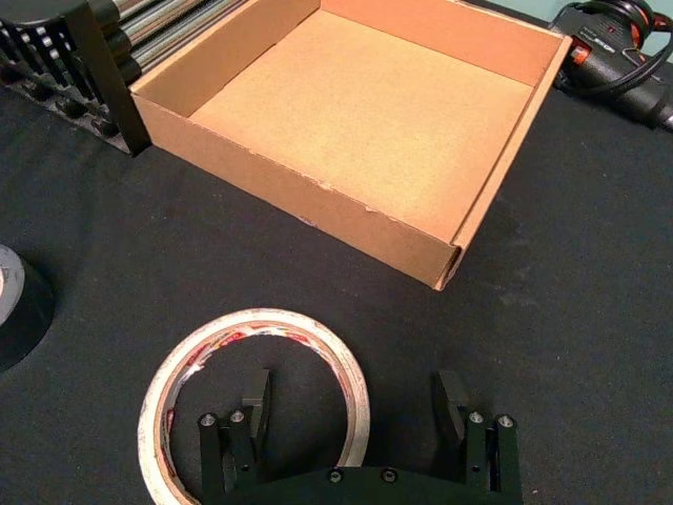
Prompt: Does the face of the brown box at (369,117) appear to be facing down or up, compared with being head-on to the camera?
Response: Up.

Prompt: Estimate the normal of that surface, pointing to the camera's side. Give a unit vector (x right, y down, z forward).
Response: (0.03, -0.53, -0.85)

